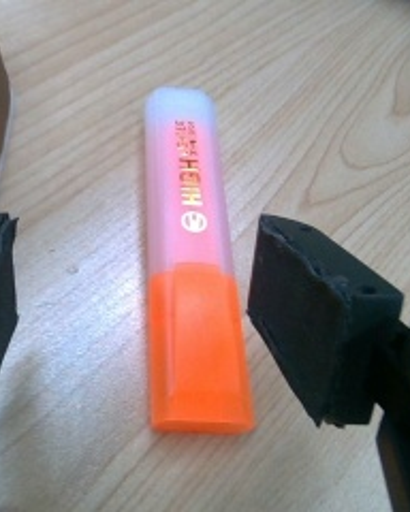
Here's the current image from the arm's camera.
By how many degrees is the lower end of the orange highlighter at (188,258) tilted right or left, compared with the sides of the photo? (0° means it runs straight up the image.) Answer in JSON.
{"direction": "right", "degrees": 3}
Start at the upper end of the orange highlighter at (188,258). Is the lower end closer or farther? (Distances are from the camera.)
closer
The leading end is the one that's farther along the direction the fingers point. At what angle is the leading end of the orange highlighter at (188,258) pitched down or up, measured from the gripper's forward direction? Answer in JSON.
{"direction": "up", "degrees": 39}
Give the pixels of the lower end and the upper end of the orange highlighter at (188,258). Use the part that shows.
(197,432) and (178,86)
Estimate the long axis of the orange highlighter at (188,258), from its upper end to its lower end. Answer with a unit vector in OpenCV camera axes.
x=0.06, y=0.83, z=-0.55
